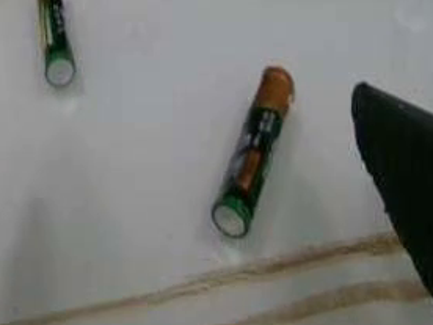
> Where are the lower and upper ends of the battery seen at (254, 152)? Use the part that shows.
(226, 237) and (282, 67)
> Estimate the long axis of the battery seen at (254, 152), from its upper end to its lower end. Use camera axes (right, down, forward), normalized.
x=-0.34, y=0.69, z=-0.64
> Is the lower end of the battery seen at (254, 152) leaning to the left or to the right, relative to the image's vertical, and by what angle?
18 degrees left
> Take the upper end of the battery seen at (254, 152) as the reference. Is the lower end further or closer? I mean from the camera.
Closer
